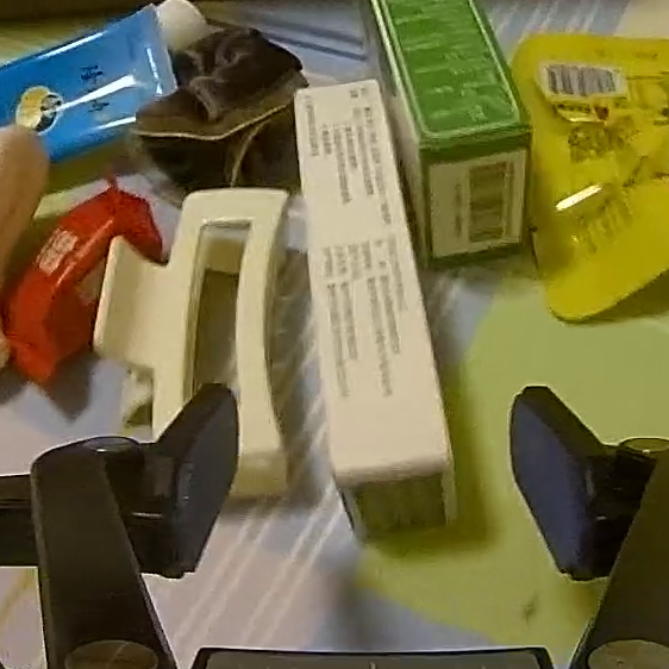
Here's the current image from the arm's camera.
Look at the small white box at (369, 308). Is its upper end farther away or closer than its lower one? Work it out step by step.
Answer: Ends: upper (342, 83); lower (397, 532)
Axis, lower to upper (right, down, forward): [-0.08, -0.83, 0.55]
Result: Farther away.
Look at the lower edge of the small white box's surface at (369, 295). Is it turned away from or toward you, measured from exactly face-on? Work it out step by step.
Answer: Normal (right, down, forward): [-0.14, -0.54, -0.83]
Result: Toward.
